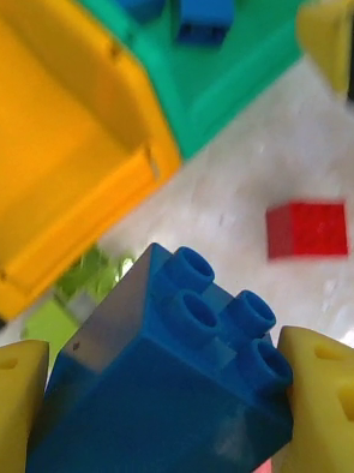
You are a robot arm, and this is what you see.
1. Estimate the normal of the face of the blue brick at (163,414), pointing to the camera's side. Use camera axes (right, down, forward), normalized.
[0.05, 0.44, -0.90]
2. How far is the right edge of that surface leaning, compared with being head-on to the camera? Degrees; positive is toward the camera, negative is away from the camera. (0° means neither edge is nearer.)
-1
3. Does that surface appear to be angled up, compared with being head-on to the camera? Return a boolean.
false
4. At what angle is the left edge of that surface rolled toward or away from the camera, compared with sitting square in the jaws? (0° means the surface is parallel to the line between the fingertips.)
0°
